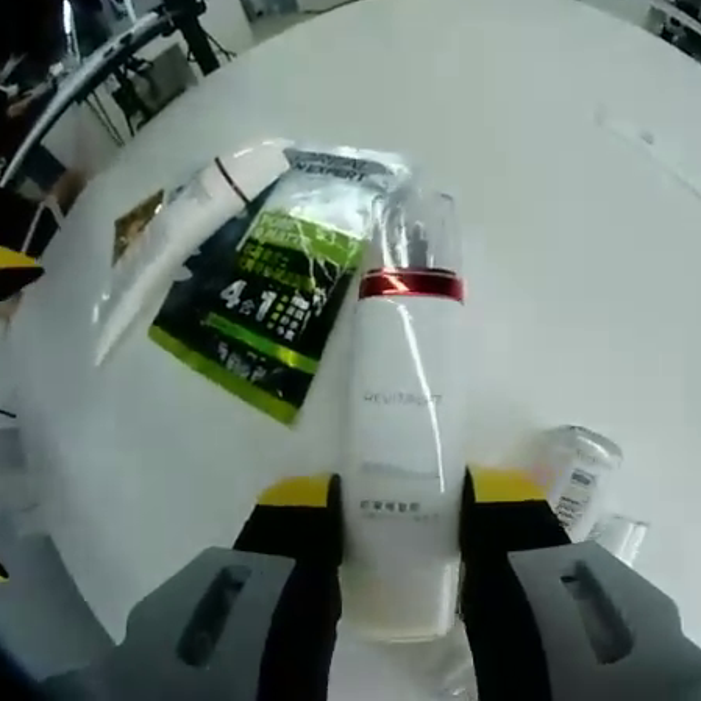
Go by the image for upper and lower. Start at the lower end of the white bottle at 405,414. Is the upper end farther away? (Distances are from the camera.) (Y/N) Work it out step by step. Ends: upper 407,181; lower 401,641
Axis, lower to upper (right, down, forward): (0.07, -0.95, 0.31)
Result: Y
